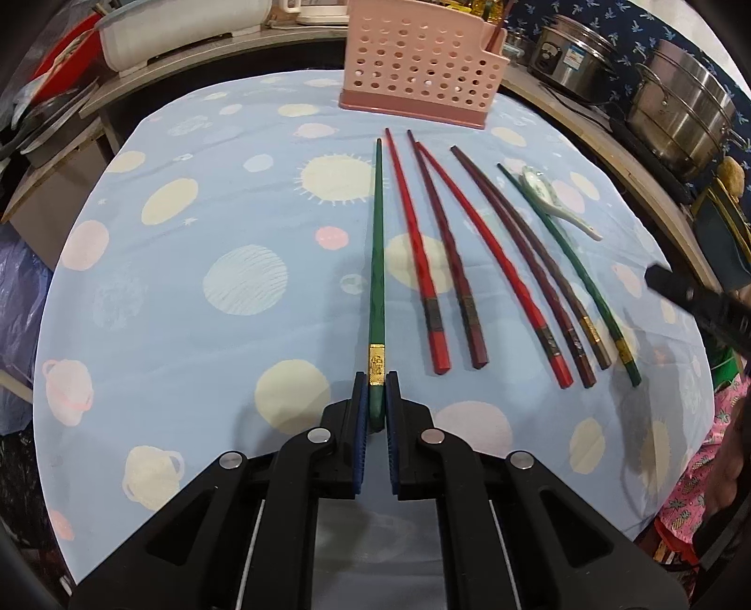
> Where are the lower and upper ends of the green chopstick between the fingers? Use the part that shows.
[375, 431] and [379, 138]
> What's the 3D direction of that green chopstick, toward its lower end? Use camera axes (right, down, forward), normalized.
[-0.01, 0.85, -0.52]
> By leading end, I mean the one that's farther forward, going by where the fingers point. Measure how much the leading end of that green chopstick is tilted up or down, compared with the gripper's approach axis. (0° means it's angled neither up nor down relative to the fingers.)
43 degrees up.
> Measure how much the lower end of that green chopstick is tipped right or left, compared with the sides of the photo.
1 degree left.
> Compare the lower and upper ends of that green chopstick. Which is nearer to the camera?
Lower.
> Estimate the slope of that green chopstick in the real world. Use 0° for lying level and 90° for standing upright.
2 degrees.
